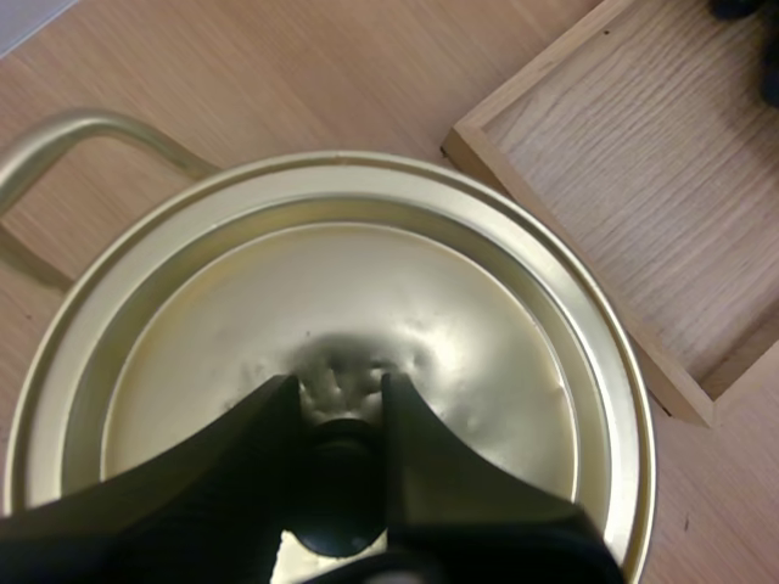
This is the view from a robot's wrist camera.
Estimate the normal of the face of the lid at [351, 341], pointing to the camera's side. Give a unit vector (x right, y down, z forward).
[0.04, -0.02, -1.00]

